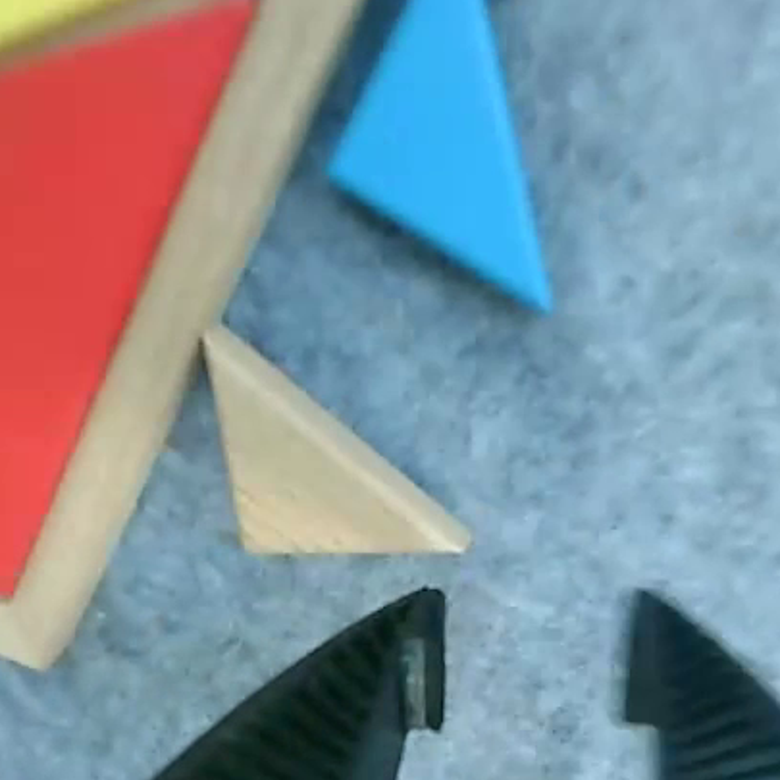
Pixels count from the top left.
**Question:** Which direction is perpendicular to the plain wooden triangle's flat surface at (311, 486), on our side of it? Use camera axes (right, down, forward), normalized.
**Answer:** x=-0.14, y=0.33, z=-0.94

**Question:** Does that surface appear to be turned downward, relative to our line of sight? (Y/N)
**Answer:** Y

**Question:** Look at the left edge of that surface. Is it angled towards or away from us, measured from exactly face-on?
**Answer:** Away.

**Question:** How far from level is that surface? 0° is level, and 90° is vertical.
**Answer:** 1 degree.

